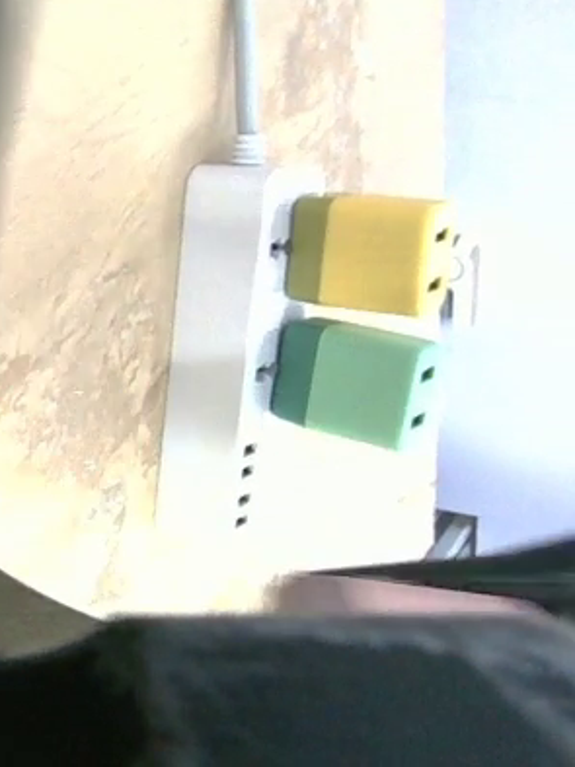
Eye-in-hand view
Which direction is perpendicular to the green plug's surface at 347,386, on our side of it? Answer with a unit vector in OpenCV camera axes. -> (-0.43, 0.15, -0.89)
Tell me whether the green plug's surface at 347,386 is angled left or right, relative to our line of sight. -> Left
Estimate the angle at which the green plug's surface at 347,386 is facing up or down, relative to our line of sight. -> Down by 10°
